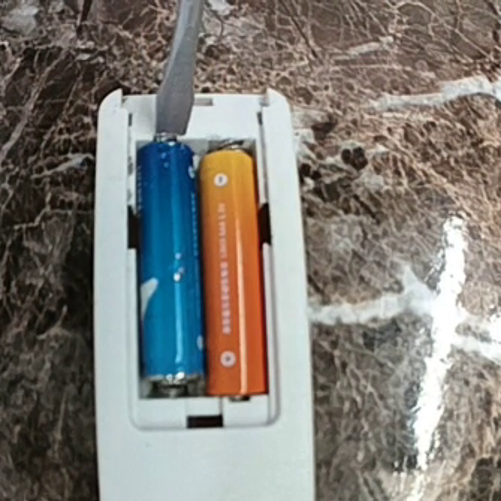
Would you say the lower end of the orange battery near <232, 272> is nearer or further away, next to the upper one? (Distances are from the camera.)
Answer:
nearer
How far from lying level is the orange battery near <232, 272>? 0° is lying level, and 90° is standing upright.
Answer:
0 deg
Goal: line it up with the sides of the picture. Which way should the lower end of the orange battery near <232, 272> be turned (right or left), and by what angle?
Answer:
turn it 3 deg left
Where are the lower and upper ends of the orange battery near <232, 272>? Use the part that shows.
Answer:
<237, 396> and <226, 149>
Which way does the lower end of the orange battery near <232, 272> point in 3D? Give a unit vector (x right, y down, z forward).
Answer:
x=0.05, y=0.96, z=-0.28
